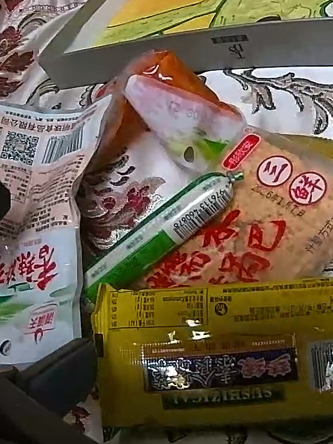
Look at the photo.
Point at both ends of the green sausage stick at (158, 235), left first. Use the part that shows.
(83, 295) and (234, 176)

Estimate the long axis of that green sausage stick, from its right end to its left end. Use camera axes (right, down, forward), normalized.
[-0.78, 0.61, 0.12]

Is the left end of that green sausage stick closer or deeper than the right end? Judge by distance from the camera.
Deeper

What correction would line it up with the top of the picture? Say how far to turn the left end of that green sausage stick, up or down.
Turn it up by 38 degrees

